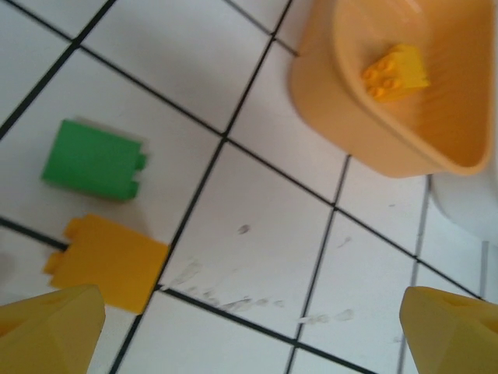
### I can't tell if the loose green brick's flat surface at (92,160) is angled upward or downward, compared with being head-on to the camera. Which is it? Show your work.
Normal (right, down, forward): (0.46, -0.18, -0.87)
Result: upward

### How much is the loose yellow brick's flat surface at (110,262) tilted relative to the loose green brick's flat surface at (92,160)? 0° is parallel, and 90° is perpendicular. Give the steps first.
Normal (right, down, forward): (0.36, -0.10, -0.93)
Other normal: (0.46, -0.18, -0.87)
Result: 9°

